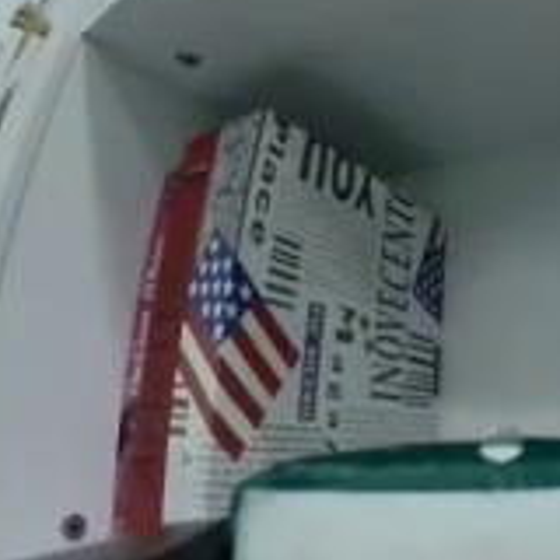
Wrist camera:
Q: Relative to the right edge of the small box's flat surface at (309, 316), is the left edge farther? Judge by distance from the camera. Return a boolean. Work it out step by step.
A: Normal (right, down, forward): (0.62, -0.13, -0.78)
Result: False
